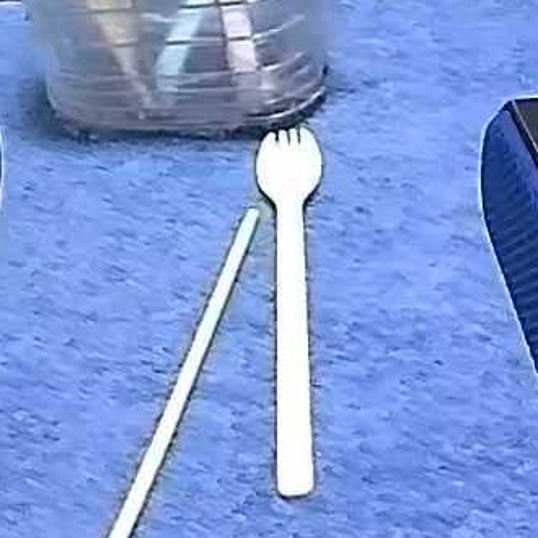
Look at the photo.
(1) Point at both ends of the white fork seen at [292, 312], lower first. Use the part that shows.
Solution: [296, 498] and [287, 125]
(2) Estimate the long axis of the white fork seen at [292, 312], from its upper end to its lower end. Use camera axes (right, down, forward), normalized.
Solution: [0.00, 0.73, -0.69]
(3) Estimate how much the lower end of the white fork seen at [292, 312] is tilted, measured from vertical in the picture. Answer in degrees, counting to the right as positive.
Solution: 1
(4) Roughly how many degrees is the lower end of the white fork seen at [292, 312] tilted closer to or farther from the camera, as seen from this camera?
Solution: 43 degrees closer
